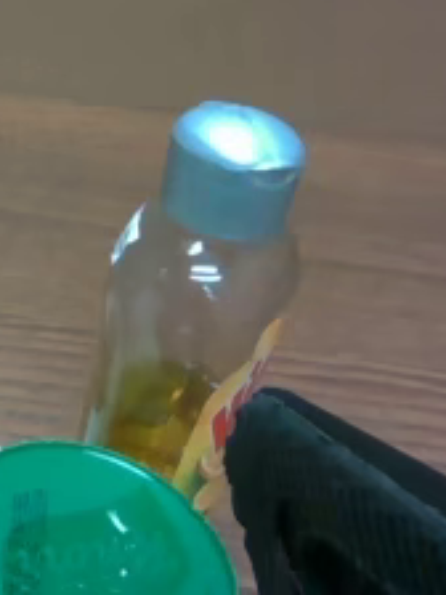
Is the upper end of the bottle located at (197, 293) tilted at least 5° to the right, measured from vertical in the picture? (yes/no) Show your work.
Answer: Ends: upper (254, 108); lower (139, 482)
Result: Yes
